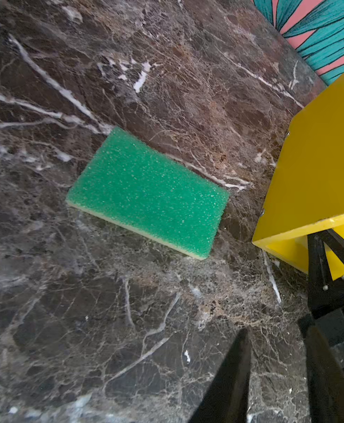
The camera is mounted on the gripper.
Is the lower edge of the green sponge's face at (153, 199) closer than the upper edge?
Yes.
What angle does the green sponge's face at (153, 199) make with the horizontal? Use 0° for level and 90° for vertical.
1°.
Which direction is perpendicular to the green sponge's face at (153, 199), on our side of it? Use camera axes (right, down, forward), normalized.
[0.23, -0.23, -0.95]
